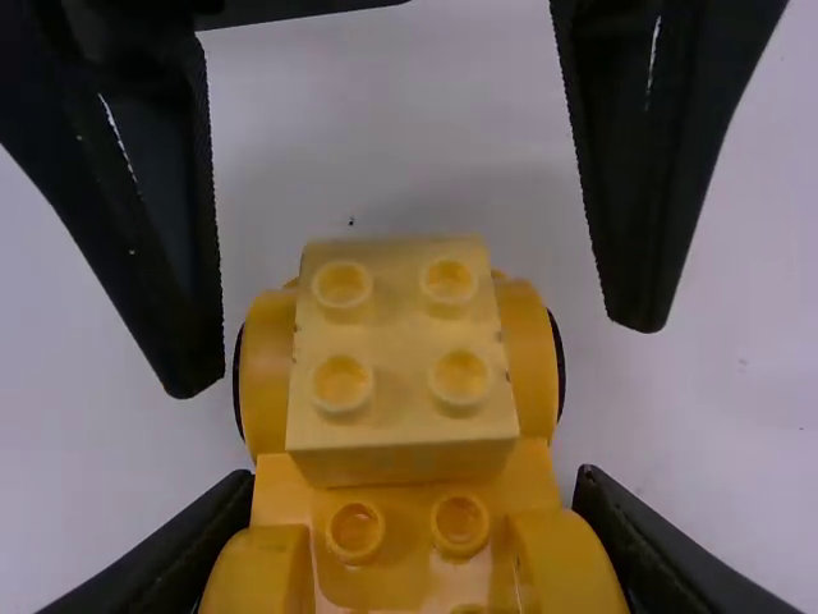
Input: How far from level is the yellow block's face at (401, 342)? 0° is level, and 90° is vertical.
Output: 3 deg.
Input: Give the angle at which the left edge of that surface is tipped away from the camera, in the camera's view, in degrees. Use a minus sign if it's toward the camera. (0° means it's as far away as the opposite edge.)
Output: 1
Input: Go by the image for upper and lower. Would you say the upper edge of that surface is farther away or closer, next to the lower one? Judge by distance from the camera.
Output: Farther away.
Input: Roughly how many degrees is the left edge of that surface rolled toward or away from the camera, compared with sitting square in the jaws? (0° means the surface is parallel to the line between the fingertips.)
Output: Toward the camera by 1 deg.
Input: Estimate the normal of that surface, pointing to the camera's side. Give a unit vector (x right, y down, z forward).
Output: [-0.01, -0.54, -0.84]
